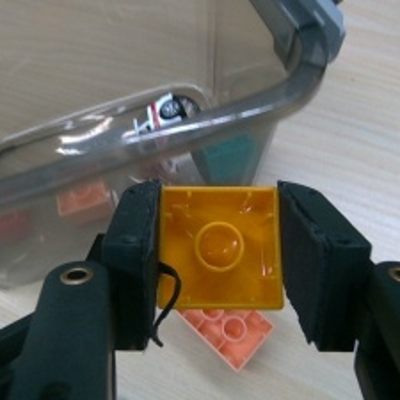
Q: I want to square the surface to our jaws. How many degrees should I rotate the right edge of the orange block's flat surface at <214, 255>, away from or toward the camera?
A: Turn it 3° away from the camera.
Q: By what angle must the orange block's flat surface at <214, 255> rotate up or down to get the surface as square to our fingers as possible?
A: Turn it 27° down.
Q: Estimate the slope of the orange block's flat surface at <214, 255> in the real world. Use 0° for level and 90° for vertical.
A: 19°.
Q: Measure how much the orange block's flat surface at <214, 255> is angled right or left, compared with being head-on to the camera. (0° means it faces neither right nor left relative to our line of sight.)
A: 2° right.
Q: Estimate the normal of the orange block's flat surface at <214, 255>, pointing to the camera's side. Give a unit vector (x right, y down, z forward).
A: (0.00, -0.12, -0.99)
